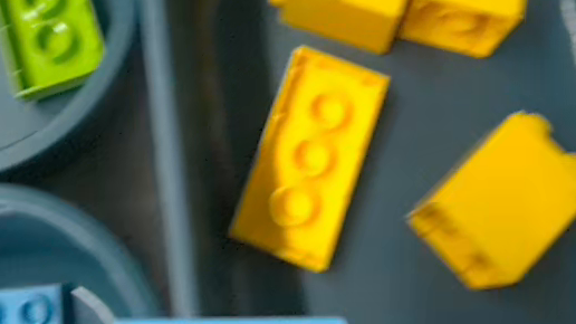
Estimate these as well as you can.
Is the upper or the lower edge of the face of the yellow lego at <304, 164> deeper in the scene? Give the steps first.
Normal (right, down, forward): (0.08, -0.20, -0.98)
Result: The upper edge.
